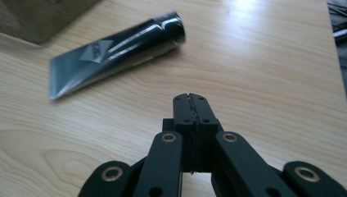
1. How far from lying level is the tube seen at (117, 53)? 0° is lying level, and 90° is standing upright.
9 degrees
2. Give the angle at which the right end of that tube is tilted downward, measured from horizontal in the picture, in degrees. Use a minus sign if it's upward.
-22
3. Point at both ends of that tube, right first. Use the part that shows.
(183, 26) and (40, 84)
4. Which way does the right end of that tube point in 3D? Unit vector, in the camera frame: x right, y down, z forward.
(0.91, -0.40, 0.10)
